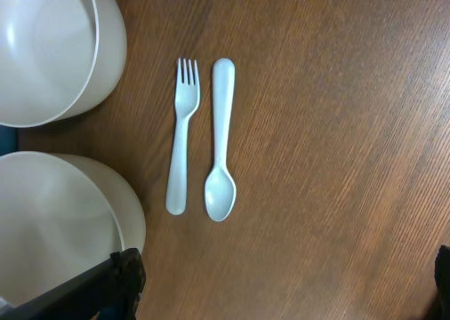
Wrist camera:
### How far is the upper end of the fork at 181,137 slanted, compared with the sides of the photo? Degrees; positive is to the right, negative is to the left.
6

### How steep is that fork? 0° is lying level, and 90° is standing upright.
1 deg

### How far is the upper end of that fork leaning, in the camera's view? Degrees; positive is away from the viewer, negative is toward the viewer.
-8

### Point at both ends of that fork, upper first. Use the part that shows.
190,59 and 173,214

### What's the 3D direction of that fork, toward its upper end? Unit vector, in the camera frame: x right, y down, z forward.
x=0.13, y=-0.97, z=-0.19

